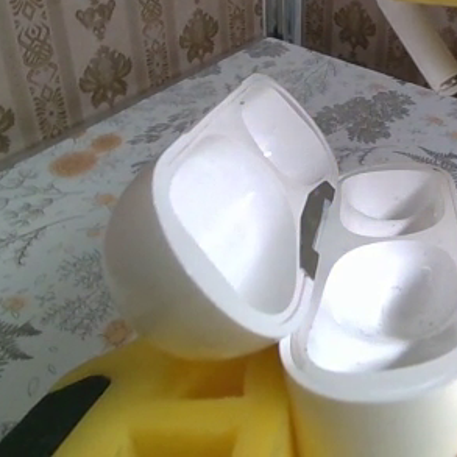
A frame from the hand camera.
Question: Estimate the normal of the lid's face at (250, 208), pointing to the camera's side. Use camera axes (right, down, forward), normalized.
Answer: x=0.68, y=-0.54, z=-0.50

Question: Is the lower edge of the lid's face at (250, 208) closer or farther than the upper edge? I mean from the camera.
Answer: Closer.

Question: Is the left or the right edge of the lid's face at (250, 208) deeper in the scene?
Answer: The right edge.

